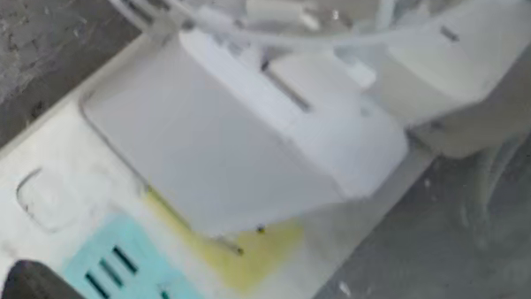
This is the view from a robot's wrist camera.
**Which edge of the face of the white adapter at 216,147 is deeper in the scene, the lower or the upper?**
the lower edge

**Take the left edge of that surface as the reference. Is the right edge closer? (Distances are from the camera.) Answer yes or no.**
yes

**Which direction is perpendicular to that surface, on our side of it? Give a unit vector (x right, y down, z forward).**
(-0.40, 0.58, -0.71)

